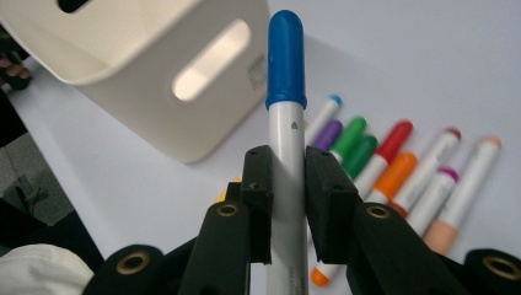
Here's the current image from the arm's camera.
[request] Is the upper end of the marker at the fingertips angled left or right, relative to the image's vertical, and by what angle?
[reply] 1° left.
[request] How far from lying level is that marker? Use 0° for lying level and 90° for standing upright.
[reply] 12°.
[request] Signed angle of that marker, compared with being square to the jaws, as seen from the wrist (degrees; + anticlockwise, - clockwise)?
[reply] 0
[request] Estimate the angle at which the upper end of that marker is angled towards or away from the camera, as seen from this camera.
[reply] 18° away.
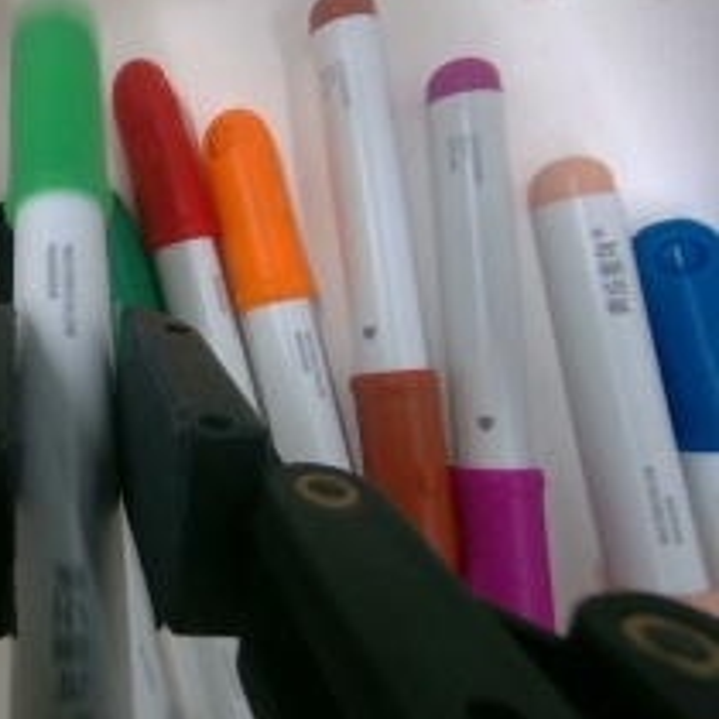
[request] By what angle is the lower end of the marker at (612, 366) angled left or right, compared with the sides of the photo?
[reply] 13° right.
